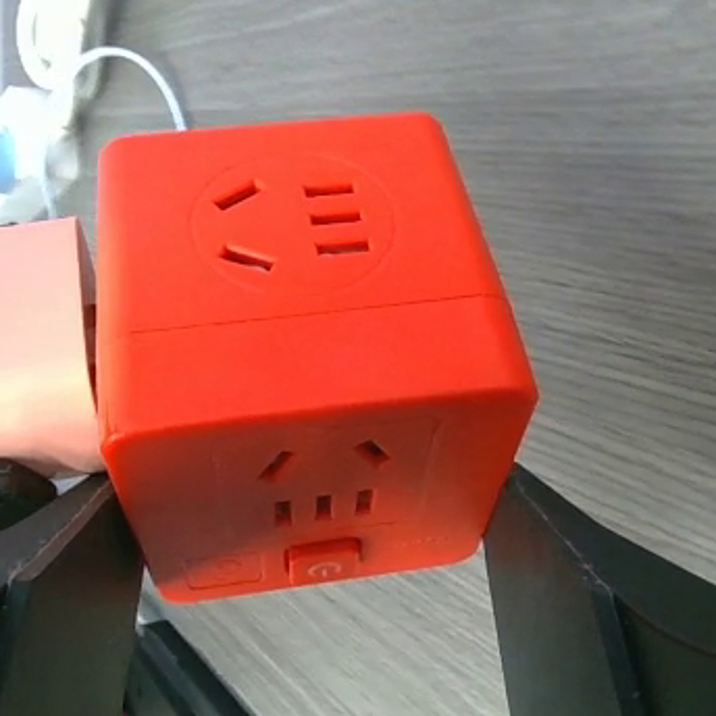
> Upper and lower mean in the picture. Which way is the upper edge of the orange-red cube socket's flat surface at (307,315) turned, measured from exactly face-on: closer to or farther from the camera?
Farther
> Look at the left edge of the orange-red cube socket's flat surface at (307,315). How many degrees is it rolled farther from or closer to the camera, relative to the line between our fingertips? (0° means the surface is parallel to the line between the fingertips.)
2° closer
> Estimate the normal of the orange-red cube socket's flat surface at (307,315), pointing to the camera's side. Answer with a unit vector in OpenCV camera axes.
x=0.06, y=-0.61, z=-0.79
